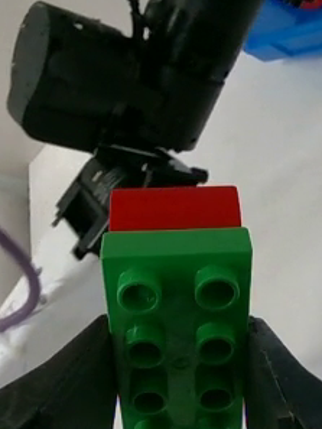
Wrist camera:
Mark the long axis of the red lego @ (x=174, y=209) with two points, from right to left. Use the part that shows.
(x=240, y=207) and (x=108, y=211)

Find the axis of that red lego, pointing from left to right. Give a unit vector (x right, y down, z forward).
(1.00, -0.03, -0.02)

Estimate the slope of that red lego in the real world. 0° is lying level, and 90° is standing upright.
52 degrees.

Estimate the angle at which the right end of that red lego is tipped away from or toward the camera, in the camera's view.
0 degrees.

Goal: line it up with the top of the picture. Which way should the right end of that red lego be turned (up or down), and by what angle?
Turn it 2 degrees down.

